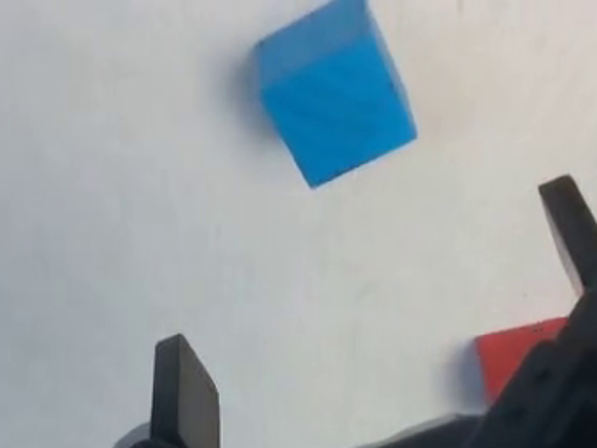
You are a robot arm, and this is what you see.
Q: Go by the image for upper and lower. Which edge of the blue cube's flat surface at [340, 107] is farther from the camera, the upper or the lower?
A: the lower edge
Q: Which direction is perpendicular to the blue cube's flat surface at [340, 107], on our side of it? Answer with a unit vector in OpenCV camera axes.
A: x=-0.01, y=0.50, z=-0.87
